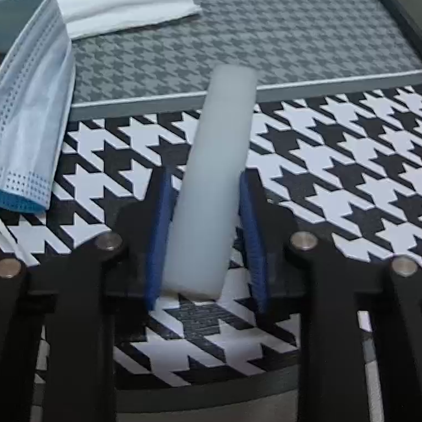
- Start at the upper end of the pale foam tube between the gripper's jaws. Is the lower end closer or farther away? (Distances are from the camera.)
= Closer.
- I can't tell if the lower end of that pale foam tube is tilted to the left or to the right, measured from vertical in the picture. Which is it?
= Left.
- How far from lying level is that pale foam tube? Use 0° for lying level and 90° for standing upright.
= 1 degree.
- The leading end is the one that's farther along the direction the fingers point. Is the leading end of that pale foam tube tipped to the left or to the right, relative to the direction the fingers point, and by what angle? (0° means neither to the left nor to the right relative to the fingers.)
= Right by 13 degrees.
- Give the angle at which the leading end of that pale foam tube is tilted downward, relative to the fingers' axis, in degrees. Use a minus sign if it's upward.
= -33
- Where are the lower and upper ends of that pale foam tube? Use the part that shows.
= (x=187, y=297) and (x=235, y=65)
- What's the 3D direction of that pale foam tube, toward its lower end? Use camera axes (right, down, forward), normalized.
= (-0.18, 0.91, -0.37)
